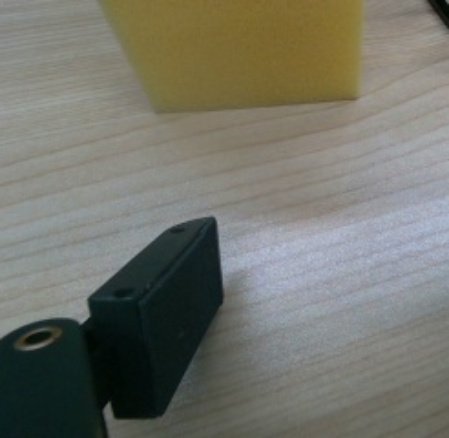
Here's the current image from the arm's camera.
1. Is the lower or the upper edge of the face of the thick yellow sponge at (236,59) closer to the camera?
The upper edge.
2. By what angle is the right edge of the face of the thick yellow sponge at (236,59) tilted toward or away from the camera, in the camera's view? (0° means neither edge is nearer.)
Toward the camera by 3°.
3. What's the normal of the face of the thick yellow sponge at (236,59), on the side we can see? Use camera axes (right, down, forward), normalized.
[-0.03, 0.87, -0.50]
